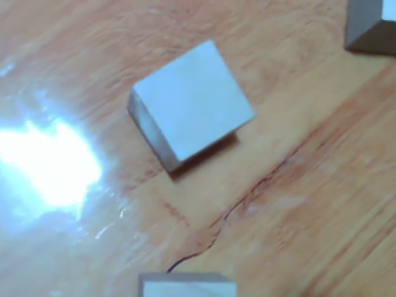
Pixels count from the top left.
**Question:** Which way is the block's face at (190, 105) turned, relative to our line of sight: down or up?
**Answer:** up

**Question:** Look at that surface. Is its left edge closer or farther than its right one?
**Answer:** closer

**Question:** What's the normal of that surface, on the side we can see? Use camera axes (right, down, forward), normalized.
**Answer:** [0.17, -0.15, -0.97]

